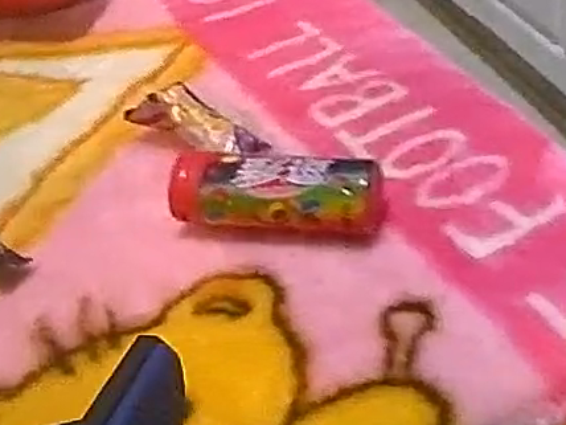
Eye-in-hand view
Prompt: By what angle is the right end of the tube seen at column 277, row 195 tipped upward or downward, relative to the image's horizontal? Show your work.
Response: Ends: right column 387, row 201; left column 168, row 189
Result: 3 deg down.

